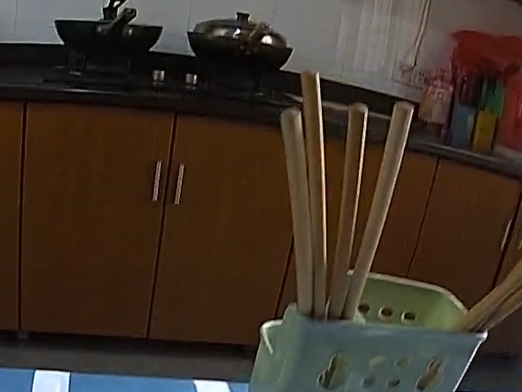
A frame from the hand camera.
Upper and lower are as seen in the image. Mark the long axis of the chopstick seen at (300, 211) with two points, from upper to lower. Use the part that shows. (293, 107) and (304, 315)
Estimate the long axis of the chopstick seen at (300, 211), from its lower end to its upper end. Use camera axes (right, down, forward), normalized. [-0.09, -0.77, -0.63]
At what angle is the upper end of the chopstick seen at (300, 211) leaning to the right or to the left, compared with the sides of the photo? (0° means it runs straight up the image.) left by 3 degrees
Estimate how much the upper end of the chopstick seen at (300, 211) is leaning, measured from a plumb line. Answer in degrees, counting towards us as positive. 28
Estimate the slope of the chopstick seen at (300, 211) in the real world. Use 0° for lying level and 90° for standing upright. 60 degrees
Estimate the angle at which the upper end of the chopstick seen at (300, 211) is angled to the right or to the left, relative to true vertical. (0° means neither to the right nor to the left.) left by 13 degrees
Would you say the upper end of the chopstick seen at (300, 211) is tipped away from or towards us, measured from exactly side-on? towards
